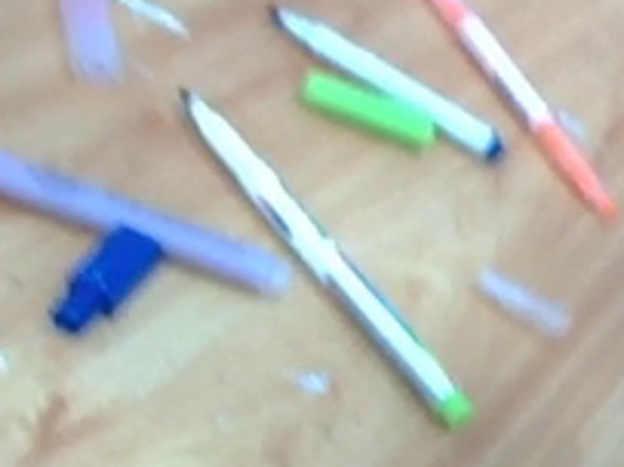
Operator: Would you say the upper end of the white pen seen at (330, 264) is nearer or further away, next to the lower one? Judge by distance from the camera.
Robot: further away
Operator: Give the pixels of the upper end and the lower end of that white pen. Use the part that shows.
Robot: (180, 92) and (466, 419)
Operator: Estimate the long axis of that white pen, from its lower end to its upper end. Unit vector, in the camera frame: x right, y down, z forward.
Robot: (-0.56, -0.70, 0.45)
